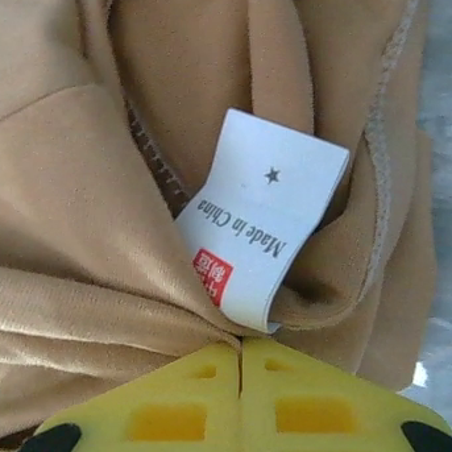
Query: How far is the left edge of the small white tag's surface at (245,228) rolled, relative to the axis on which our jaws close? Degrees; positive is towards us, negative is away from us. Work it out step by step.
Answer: Normal (right, down, forward): [-0.41, -0.21, -0.89]
Line between the fingertips: [1.00, -0.02, -0.02]
Result: -22
